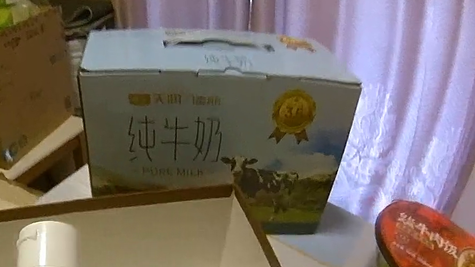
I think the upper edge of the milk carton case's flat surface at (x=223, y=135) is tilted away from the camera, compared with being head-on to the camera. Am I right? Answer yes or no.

No

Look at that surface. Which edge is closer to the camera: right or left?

The left edge

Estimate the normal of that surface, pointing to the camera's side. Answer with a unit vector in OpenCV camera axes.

x=0.20, y=0.53, z=-0.82

